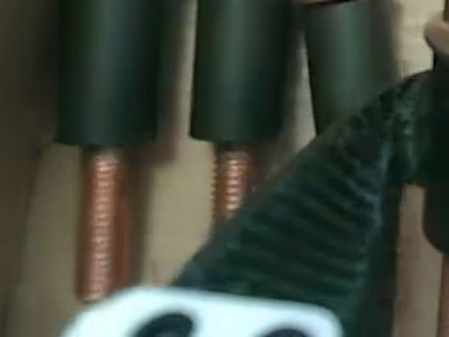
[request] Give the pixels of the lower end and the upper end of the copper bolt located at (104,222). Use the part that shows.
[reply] (99,300) and (110,147)
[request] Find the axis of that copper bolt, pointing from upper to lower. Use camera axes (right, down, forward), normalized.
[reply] x=-0.02, y=0.96, z=0.26
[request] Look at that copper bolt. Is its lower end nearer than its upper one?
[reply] No.
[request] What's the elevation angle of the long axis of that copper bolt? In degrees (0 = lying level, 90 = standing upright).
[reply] 5 degrees.
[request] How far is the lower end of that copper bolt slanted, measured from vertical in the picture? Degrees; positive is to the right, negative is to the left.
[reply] -4
